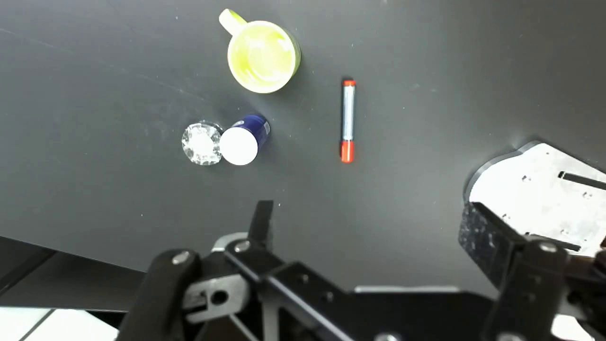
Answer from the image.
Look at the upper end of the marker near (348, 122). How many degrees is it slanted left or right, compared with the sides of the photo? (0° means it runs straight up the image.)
Right by 2 deg.
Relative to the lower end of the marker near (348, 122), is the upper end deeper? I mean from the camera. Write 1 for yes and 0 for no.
0
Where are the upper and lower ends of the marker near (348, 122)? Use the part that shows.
(349, 80) and (346, 162)
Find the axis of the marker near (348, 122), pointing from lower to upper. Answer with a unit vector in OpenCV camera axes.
x=-0.02, y=-0.94, z=-0.35
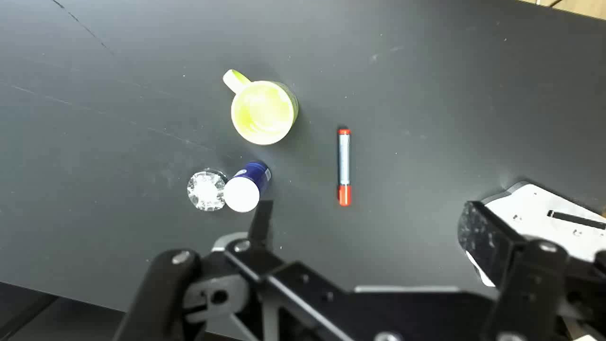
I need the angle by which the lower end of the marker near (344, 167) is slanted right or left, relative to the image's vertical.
Right by 1 deg.
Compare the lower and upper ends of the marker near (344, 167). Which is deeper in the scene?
Lower.
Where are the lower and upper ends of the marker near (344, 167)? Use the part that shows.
(344, 206) and (343, 128)
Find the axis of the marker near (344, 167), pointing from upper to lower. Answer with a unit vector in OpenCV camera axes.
x=0.05, y=0.97, z=0.25
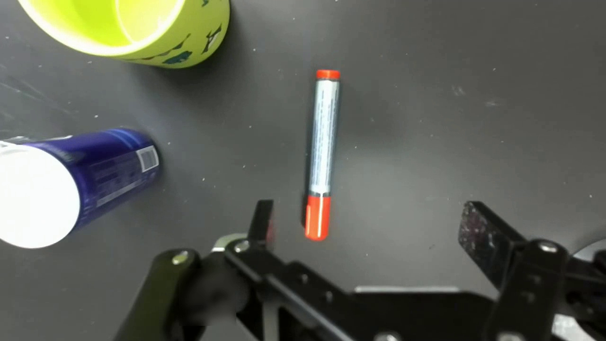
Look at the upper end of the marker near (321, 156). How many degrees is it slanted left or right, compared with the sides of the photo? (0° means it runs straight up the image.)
Right by 5 deg.
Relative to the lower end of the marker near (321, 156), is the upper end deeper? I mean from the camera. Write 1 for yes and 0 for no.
0
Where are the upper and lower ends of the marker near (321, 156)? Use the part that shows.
(328, 70) and (315, 240)
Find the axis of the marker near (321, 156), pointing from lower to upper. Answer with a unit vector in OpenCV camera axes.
x=0.07, y=-0.98, z=-0.20
